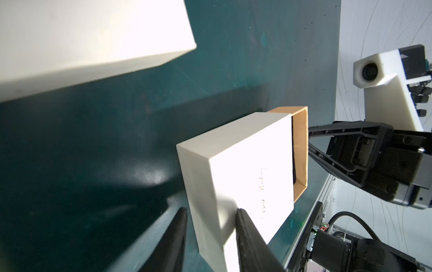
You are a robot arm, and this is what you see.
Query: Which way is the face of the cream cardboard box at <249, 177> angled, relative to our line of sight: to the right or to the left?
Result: Right.
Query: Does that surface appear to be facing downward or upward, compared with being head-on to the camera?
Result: Down.
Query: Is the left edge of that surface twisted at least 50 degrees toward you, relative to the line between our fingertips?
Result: No.
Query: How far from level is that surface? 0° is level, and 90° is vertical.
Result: 4 degrees.
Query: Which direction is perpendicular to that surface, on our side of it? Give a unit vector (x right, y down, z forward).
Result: [0.63, 0.12, -0.77]
